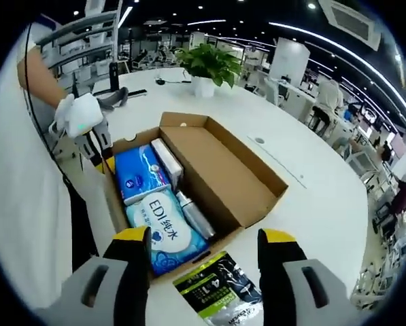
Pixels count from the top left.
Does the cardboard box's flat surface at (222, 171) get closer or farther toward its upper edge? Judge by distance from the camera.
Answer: Farther
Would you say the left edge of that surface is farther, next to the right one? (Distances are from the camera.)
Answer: No
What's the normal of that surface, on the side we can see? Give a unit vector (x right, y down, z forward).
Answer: (0.38, -0.75, -0.54)
